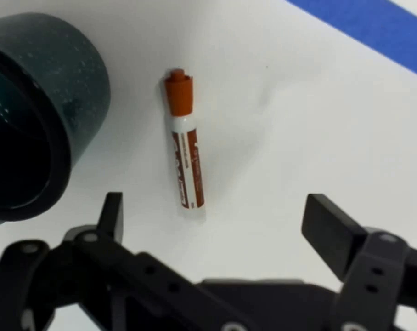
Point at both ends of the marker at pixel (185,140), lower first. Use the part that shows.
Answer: (193,209) and (176,69)
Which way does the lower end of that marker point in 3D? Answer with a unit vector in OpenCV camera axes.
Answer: [0.08, 0.87, 0.49]
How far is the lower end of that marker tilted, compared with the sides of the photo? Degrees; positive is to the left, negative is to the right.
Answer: -7
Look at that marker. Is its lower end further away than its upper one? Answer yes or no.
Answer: Yes.
